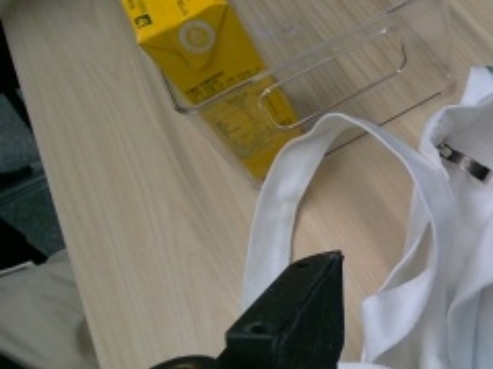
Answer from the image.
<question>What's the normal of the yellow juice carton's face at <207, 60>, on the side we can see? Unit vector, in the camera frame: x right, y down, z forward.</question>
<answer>x=0.27, y=0.66, z=-0.70</answer>
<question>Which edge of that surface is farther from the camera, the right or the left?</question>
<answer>right</answer>
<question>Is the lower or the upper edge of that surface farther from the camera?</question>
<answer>lower</answer>
